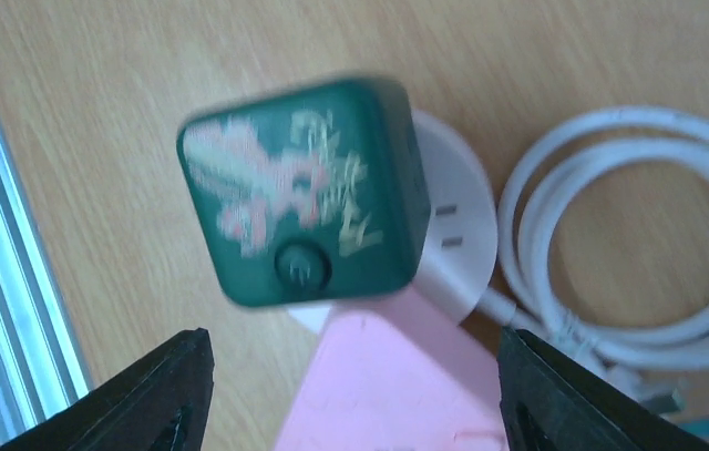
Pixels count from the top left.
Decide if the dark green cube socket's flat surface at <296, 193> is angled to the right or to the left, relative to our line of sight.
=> to the left
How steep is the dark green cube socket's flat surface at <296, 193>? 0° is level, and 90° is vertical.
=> 14 degrees
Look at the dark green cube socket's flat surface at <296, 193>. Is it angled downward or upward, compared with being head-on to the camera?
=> downward
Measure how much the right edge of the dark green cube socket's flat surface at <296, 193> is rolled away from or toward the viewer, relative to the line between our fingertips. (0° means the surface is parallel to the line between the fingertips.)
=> toward the viewer by 13 degrees
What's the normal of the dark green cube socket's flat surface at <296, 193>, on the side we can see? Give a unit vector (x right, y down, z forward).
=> (-0.23, 0.31, -0.92)
